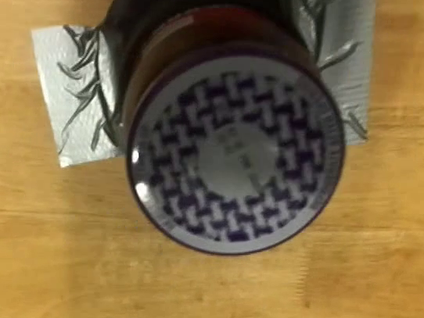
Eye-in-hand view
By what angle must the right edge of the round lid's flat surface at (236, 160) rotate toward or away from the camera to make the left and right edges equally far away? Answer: Turn it 2 degrees toward the camera
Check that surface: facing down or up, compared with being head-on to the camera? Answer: Down
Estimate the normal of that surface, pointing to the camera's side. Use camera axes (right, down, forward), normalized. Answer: x=-0.01, y=0.34, z=-0.94
